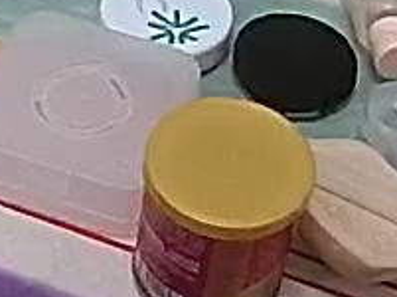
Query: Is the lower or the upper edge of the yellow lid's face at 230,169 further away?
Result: upper
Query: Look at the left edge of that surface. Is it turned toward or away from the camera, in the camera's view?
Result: toward
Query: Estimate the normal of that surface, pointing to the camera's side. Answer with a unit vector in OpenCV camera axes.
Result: x=0.13, y=-0.65, z=-0.75
